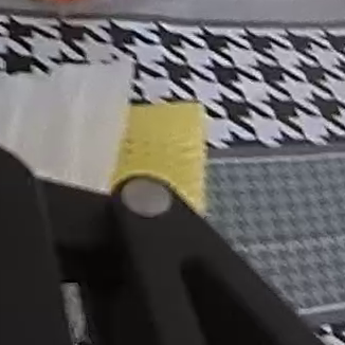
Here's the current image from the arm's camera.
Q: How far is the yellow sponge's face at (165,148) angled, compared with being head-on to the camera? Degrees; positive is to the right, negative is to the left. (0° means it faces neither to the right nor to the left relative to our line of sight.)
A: 0
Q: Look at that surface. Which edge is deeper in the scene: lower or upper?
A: Upper
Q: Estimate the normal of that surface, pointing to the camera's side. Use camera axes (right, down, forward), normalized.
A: x=0.02, y=-0.63, z=-0.77
